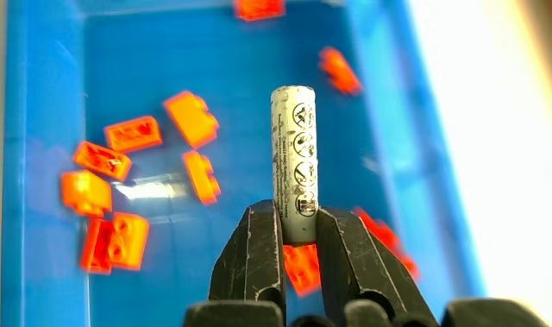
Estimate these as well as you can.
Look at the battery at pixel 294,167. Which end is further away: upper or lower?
upper

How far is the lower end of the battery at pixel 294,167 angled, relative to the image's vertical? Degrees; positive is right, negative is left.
1

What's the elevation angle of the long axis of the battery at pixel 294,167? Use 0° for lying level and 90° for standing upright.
9 deg

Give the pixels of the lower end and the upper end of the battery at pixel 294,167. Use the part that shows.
296,245 and 293,85

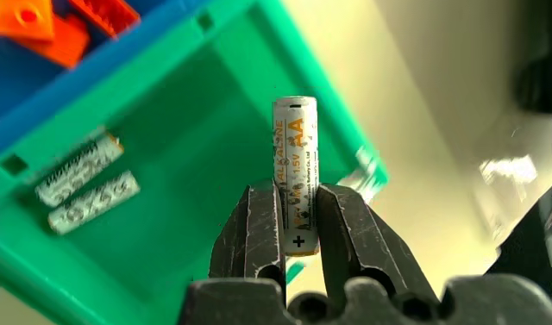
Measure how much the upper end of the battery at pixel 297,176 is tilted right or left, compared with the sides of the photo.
4 deg left

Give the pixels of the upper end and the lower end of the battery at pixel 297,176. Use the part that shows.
291,96 and 302,255

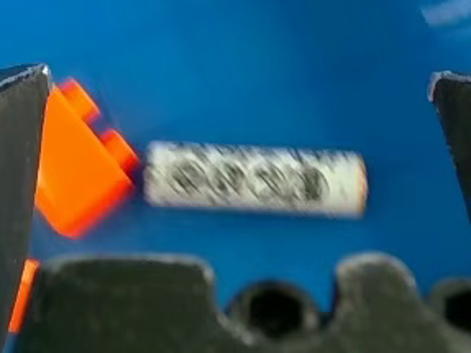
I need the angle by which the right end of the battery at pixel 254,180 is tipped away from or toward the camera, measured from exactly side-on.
3 deg away

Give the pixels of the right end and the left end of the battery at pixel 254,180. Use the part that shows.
367,186 and 145,174

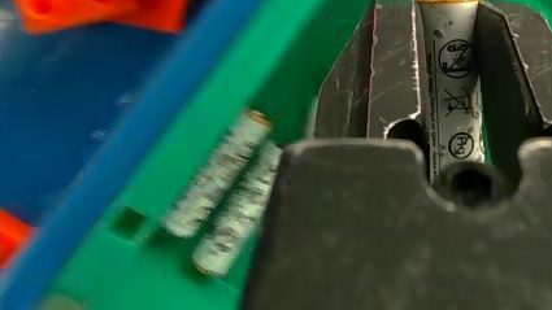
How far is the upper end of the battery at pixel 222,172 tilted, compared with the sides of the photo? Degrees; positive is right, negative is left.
35

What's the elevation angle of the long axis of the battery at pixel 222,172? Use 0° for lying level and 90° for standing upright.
10 deg

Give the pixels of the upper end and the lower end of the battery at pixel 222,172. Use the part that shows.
262,114 and 177,237

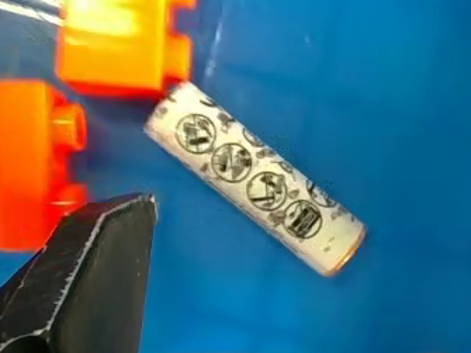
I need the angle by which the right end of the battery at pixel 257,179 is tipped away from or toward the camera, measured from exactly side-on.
2 deg away

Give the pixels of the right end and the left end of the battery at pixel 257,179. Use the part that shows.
352,255 and 160,102

